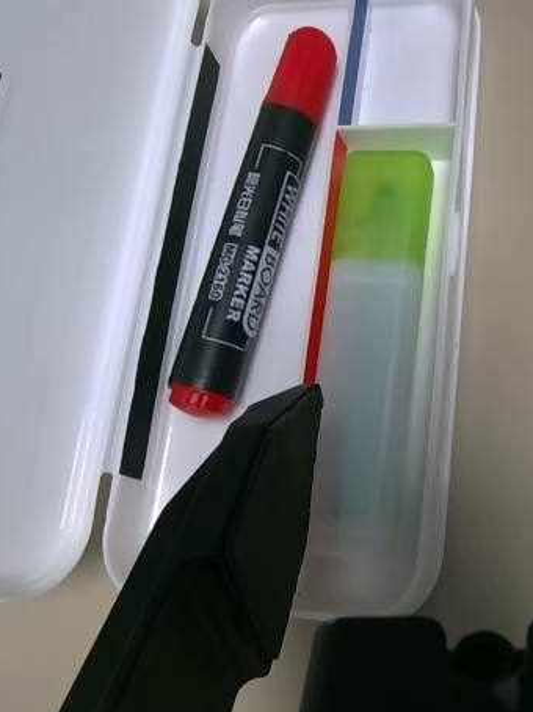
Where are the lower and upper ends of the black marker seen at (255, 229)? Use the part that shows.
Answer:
(194, 414) and (321, 31)
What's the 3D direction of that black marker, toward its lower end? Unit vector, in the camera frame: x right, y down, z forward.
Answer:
[-0.28, 0.94, -0.21]
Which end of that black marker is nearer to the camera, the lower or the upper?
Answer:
lower
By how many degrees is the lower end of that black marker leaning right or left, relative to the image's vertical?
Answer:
left by 18°
